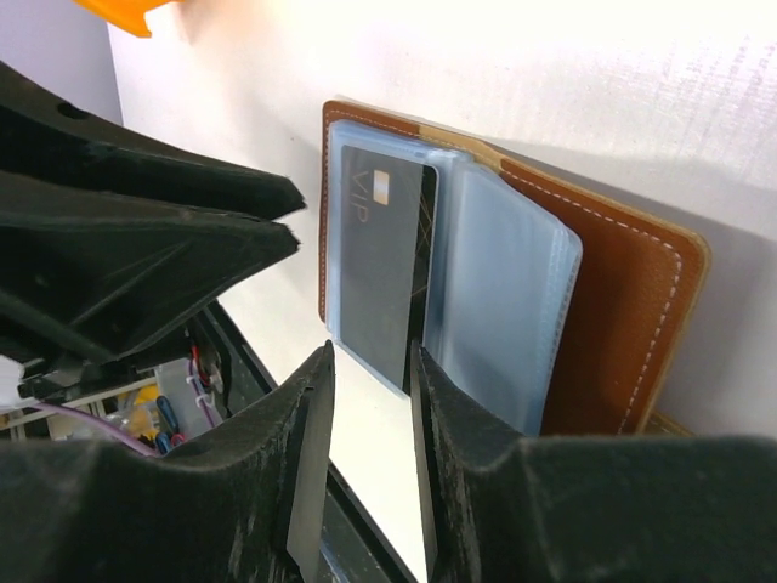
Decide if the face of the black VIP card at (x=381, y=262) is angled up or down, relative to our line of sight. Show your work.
Normal (right, down, forward): (-0.82, 0.22, -0.53)
Result: down

